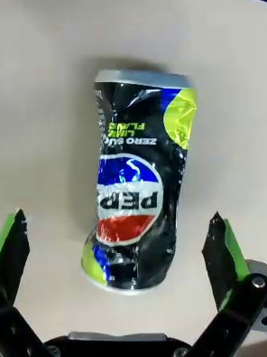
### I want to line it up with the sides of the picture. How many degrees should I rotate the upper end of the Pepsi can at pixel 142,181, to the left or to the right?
turn it 7 degrees to the left

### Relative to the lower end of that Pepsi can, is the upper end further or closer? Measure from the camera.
closer

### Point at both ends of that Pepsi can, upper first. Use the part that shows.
153,71 and 126,291

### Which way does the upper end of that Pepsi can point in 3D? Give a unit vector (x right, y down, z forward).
x=0.10, y=-0.94, z=-0.32

